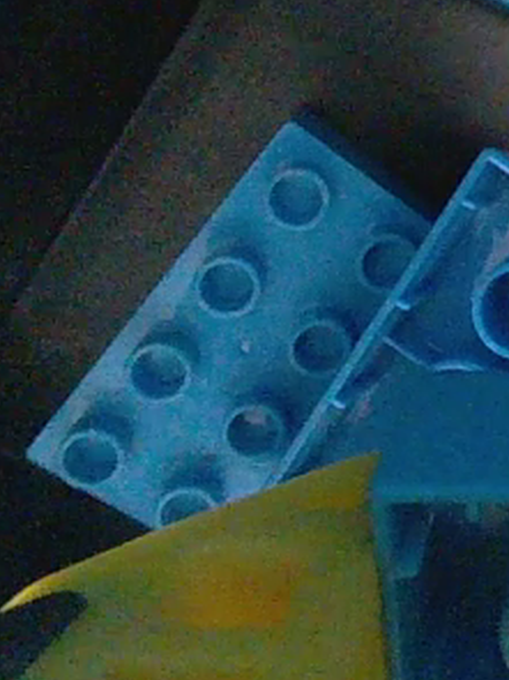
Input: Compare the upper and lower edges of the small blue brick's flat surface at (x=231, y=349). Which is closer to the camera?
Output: the upper edge
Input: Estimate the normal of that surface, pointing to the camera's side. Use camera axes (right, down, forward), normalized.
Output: [-0.17, 0.30, -0.94]
